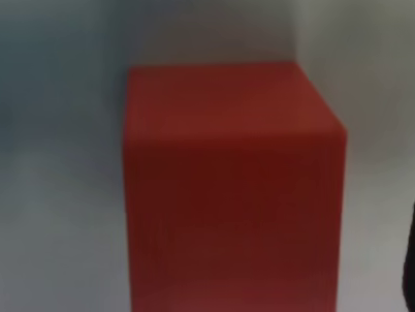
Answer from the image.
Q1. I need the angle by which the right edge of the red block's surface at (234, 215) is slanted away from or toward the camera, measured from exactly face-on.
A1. away by 7°

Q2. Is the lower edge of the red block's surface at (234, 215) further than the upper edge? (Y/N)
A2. Y

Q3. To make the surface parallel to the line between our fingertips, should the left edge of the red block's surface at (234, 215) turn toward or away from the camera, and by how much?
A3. turn it away from the camera by 2°

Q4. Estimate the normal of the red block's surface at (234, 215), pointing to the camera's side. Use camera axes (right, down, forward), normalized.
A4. [0.07, 0.39, -0.92]

